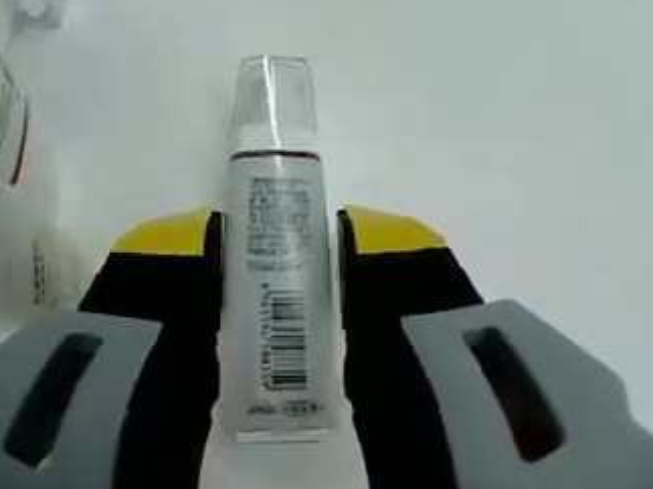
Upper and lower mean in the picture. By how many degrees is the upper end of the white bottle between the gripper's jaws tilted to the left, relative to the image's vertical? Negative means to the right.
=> 2
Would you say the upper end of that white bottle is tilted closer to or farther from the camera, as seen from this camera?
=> Farther.
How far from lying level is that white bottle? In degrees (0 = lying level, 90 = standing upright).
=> 1°.
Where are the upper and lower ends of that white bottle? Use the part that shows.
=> (x=271, y=57) and (x=283, y=439)
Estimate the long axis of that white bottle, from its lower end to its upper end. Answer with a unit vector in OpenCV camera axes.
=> x=-0.09, y=-0.96, z=0.28
